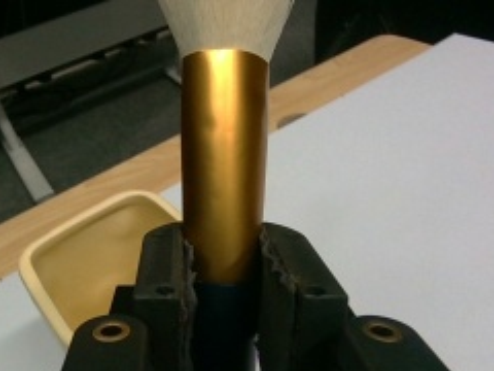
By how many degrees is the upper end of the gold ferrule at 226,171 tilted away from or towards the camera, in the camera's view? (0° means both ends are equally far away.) 4 deg towards the camera
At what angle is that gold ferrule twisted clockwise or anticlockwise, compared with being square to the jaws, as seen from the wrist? 2 deg anticlockwise
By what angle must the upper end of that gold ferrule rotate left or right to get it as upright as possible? turn it 5 deg left
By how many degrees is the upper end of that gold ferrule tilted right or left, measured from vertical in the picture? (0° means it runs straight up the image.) 0 deg
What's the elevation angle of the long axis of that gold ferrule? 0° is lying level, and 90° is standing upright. 56 deg
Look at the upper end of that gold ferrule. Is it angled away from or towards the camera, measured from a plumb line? away from the camera
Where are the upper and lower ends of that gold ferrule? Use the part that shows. 225,49 and 227,283
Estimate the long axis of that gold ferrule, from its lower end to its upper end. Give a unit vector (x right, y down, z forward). [-0.01, -1.00, -0.10]
